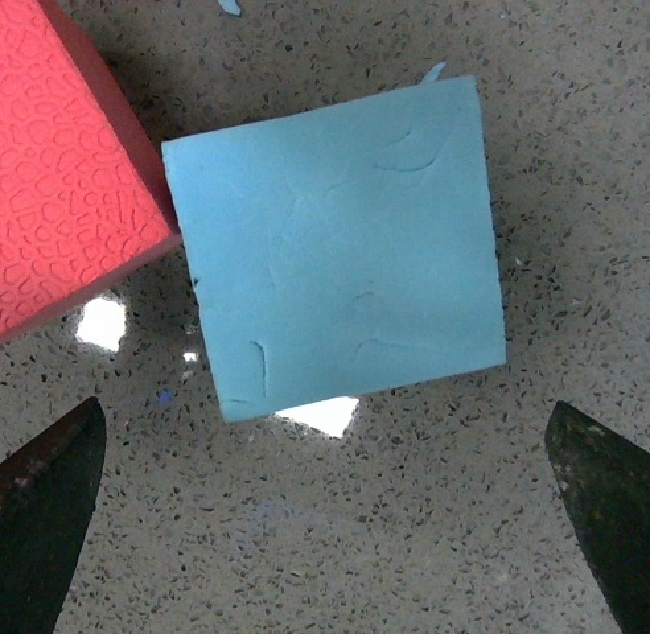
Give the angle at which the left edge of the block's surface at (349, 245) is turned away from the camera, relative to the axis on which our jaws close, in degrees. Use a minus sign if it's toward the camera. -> -4
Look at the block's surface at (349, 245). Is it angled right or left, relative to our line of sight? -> right
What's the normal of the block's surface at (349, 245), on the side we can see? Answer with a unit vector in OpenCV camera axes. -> x=0.17, y=0.14, z=-0.98
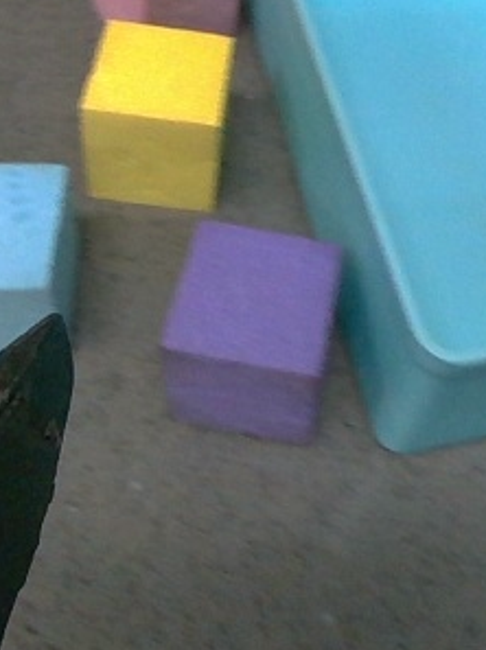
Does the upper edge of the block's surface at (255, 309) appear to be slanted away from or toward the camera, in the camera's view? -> away from the camera
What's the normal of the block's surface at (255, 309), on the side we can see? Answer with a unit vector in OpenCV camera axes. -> x=0.04, y=-0.49, z=-0.87
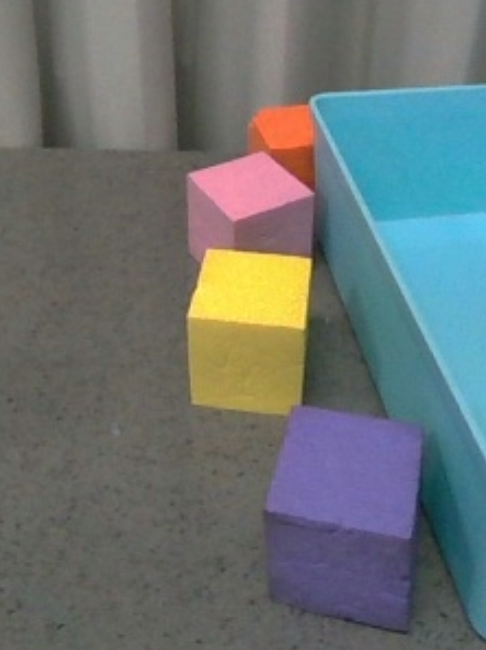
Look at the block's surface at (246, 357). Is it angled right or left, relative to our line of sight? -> left
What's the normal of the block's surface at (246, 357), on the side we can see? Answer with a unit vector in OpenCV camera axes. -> x=-0.14, y=0.69, z=-0.71
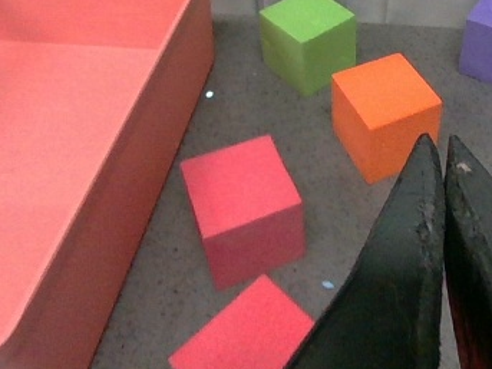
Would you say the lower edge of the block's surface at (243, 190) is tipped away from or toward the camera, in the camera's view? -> toward the camera
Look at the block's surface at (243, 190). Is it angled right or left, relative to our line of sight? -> left
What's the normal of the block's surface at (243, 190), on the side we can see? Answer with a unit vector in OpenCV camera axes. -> x=-0.11, y=-0.64, z=-0.76
